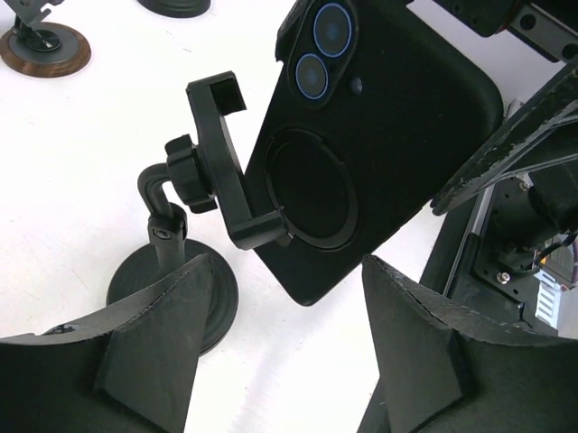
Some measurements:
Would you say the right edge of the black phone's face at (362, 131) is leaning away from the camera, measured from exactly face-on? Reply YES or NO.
NO
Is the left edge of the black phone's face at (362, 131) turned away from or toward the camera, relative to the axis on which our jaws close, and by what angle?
Away by 44°
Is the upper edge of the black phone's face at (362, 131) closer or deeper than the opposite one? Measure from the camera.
Closer
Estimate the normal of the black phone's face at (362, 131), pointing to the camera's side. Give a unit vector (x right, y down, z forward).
[-0.70, 0.42, -0.57]
